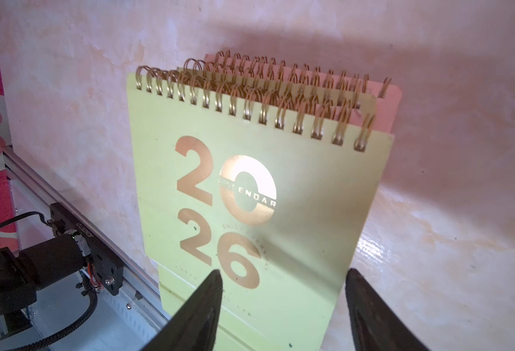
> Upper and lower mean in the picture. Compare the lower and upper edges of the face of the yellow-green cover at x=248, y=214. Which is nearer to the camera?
upper
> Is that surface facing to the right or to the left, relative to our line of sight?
left
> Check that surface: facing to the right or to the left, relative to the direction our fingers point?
left
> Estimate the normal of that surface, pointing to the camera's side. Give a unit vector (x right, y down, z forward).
x=-0.48, y=0.29, z=-0.83
